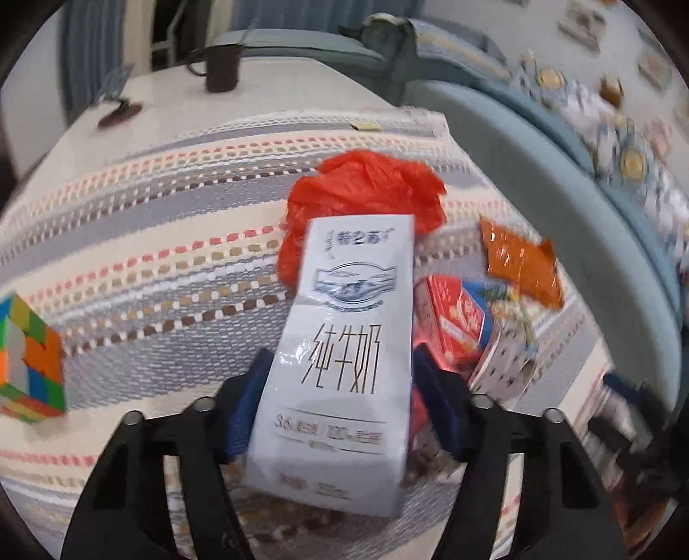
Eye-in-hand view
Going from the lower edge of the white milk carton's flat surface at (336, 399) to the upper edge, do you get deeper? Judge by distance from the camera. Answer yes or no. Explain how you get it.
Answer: Normal (right, down, forward): x=-0.08, y=-0.67, z=-0.73
Result: yes
